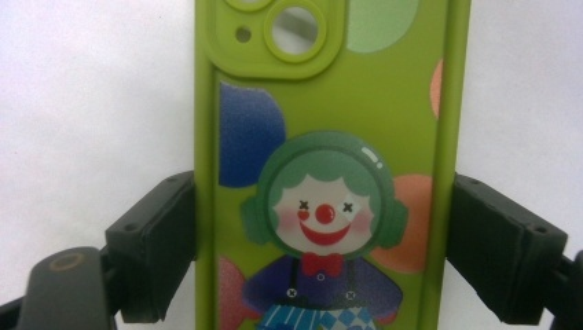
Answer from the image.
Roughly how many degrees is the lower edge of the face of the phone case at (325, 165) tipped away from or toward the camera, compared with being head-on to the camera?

7° away from the camera.

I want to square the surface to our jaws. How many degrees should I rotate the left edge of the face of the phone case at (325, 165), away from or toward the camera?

Turn it 1° toward the camera.

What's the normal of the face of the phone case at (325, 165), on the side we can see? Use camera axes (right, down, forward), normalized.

x=-0.01, y=0.11, z=-0.99

